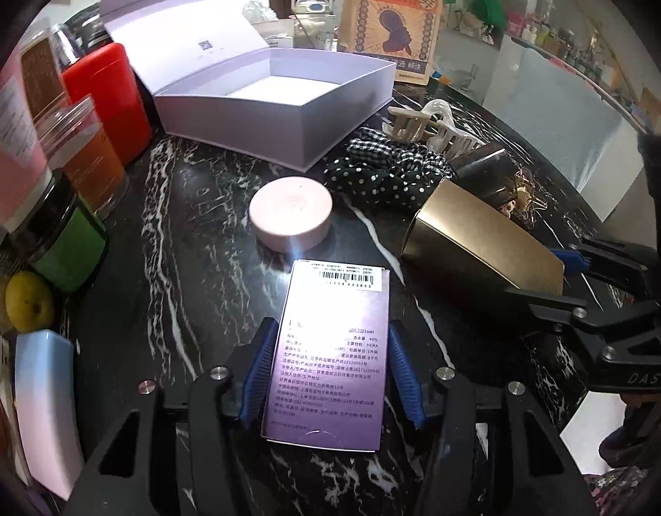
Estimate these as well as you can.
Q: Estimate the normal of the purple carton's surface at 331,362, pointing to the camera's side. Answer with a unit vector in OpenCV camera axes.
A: (0.03, -0.53, -0.85)
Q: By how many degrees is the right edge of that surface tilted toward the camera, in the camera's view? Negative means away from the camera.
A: -2
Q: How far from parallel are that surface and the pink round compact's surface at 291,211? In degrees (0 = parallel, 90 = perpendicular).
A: 1°
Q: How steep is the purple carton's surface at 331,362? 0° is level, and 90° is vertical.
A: 1°
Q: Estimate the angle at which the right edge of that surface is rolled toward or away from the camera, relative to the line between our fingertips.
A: Away by 1°
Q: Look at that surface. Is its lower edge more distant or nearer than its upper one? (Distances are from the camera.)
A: Nearer
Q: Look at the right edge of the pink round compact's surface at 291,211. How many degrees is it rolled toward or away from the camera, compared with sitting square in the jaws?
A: Away by 1°
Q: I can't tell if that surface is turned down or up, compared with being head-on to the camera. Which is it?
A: Up
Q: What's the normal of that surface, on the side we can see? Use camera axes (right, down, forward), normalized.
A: (0.04, -0.52, -0.85)
